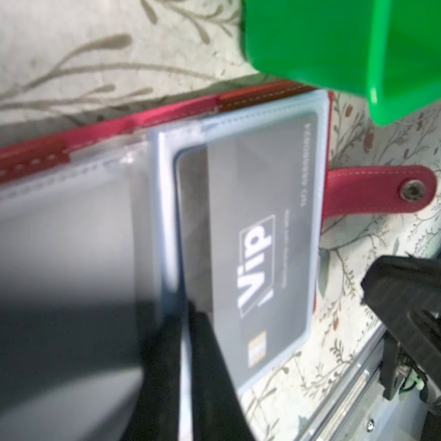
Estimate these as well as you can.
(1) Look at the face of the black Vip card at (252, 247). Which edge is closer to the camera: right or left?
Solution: left
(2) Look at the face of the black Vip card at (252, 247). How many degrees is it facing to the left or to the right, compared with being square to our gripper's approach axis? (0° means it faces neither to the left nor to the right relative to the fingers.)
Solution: right by 34°
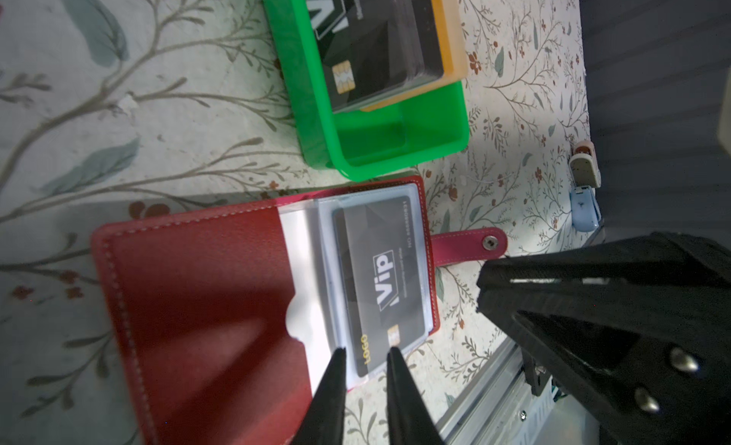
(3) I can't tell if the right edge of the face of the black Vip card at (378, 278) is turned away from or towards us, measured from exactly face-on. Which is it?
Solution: away
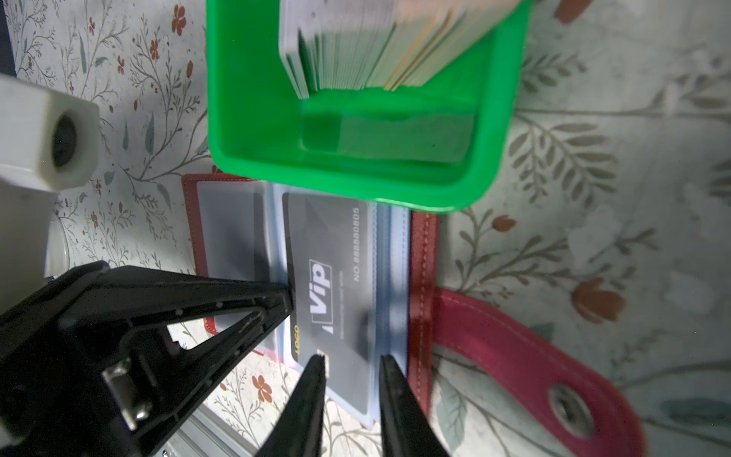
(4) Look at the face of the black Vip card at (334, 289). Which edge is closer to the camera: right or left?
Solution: right
